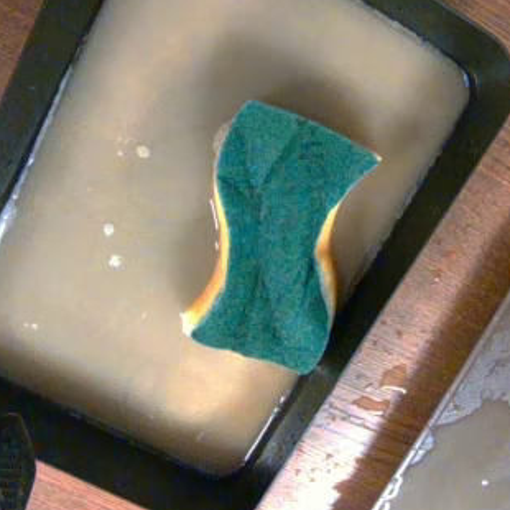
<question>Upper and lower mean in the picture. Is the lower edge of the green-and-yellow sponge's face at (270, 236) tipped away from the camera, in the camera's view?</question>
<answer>Yes</answer>
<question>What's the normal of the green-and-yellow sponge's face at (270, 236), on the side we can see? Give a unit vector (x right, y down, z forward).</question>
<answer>(-0.02, 0.23, -0.97)</answer>
